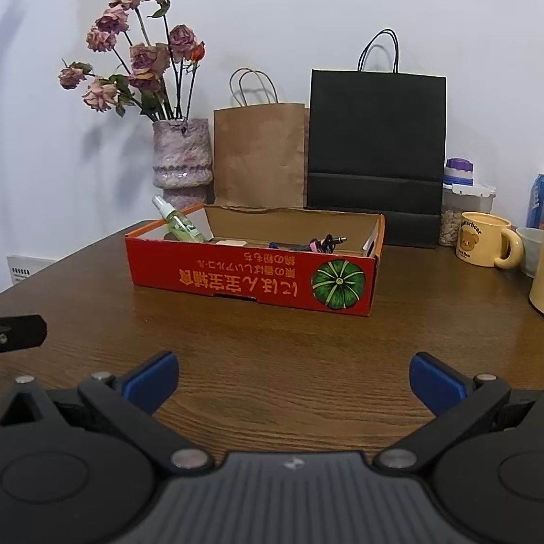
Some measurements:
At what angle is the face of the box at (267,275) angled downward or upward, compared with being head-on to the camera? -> 25 deg downward.
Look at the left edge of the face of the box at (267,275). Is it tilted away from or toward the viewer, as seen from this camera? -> Away from the viewer.
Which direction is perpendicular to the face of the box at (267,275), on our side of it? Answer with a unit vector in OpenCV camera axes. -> x=-0.31, y=0.39, z=-0.87
